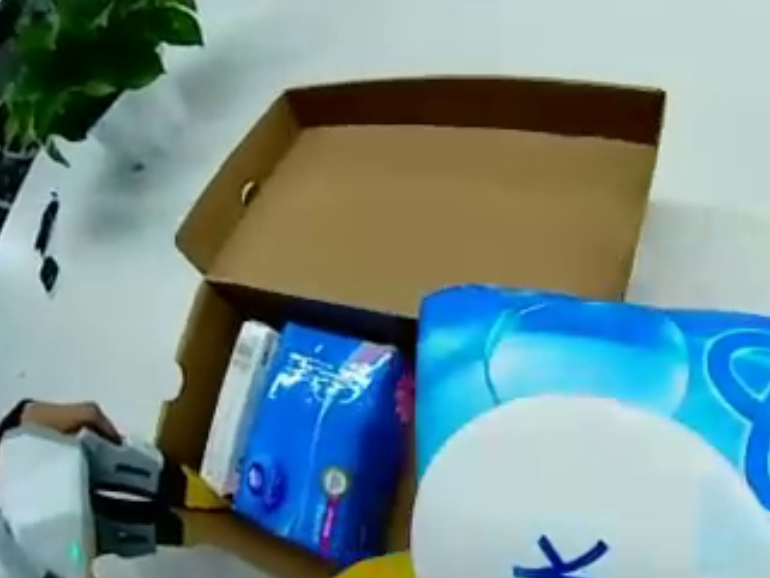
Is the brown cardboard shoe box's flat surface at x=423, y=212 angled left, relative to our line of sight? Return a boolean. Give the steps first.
Normal (right, down, forward): [-0.38, -0.53, -0.76]
Result: true
